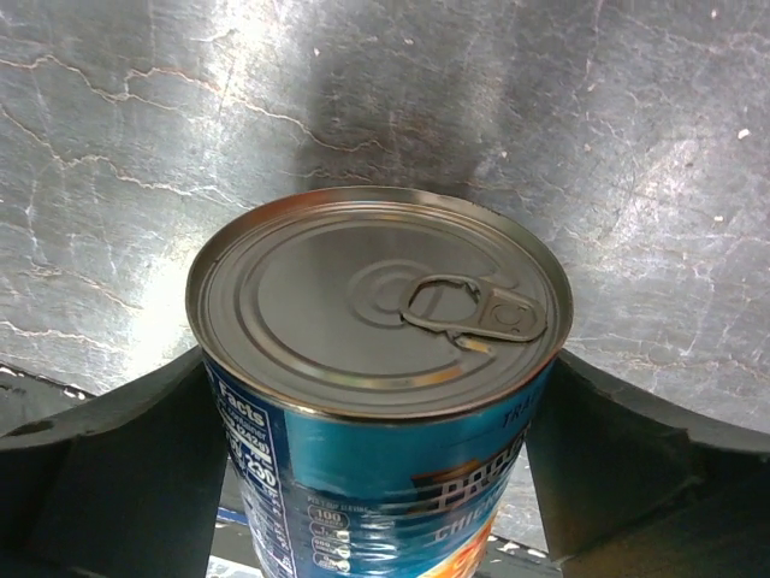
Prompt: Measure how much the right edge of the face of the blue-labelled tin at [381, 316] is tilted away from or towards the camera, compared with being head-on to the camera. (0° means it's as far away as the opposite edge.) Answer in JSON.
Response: {"direction": "away", "degrees": 2}

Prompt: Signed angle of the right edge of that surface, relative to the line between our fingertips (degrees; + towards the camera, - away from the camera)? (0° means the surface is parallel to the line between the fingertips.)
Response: -2

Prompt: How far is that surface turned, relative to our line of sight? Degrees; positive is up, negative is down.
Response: 42

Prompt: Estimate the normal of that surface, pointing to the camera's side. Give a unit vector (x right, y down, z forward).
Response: [0.03, -0.71, -0.70]

